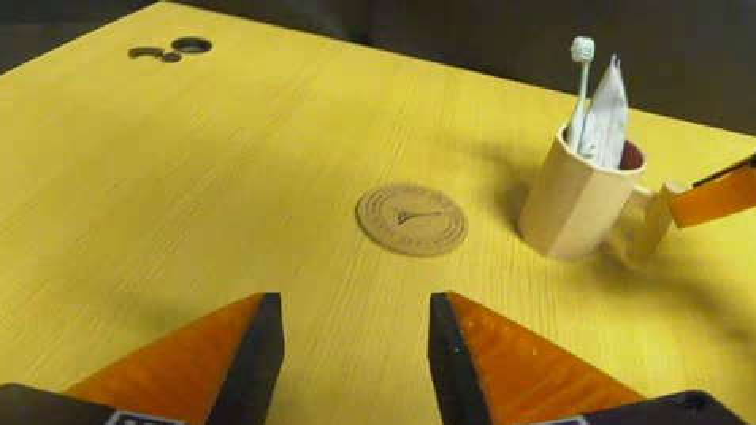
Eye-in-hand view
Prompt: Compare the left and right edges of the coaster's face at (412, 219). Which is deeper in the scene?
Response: right

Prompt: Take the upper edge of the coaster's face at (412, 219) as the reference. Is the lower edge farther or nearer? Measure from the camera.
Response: nearer

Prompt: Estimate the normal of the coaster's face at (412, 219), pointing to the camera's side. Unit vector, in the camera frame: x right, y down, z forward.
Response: x=0.18, y=-0.71, z=-0.68

